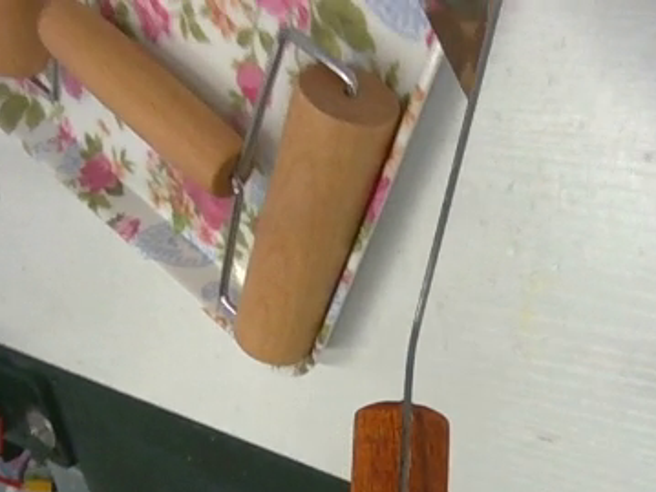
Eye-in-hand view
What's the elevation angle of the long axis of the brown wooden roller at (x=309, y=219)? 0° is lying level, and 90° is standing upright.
1°
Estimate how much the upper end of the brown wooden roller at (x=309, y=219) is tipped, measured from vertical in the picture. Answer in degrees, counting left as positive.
-17
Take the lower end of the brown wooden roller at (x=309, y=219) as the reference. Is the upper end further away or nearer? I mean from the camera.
nearer
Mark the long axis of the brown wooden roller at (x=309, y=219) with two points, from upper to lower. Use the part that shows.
(x=355, y=66) and (x=266, y=362)
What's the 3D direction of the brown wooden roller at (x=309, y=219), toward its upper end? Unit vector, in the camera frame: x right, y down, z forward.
x=0.26, y=-0.74, z=-0.63
